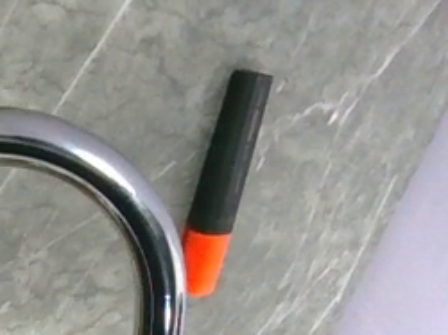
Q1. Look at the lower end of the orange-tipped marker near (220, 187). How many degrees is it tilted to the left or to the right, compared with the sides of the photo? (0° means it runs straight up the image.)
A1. to the left by 15°

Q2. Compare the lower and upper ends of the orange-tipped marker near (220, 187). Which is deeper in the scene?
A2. the lower end

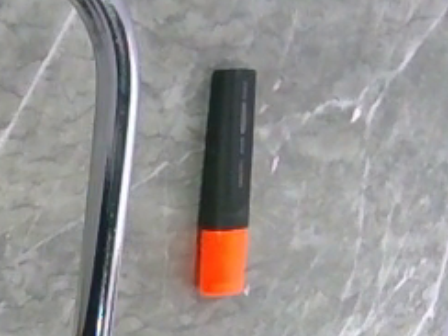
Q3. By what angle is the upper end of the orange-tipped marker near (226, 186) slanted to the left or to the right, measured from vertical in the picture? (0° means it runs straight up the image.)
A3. to the right by 3°

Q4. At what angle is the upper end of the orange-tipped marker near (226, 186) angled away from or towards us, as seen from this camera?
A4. towards us by 3°

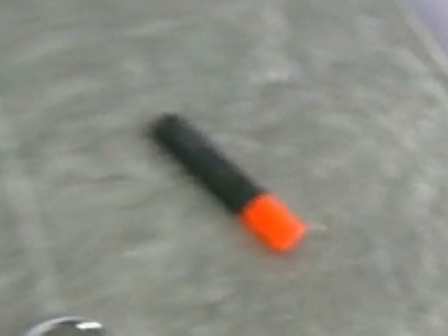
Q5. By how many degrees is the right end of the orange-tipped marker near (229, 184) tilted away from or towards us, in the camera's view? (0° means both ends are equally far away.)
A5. towards us by 5°

